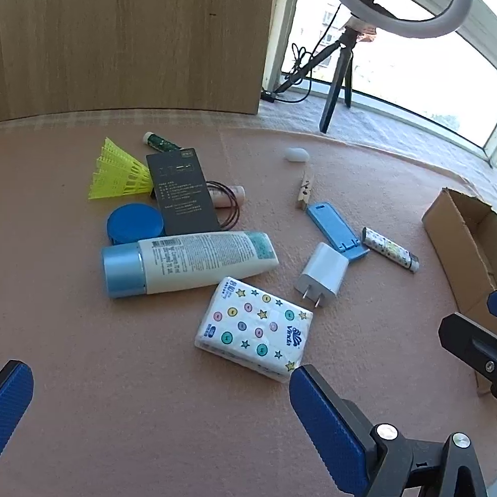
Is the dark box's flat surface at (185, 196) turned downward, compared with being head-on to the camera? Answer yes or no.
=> no
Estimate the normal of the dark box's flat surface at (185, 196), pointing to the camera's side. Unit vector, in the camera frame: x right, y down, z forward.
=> [0.30, -0.24, -0.93]
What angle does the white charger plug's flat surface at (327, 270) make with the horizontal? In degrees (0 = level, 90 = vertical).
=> 1 deg
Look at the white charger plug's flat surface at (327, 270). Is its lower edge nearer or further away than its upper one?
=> nearer
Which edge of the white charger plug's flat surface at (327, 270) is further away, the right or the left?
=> right
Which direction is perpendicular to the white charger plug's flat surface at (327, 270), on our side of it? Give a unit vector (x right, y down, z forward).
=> [0.27, -0.62, -0.74]
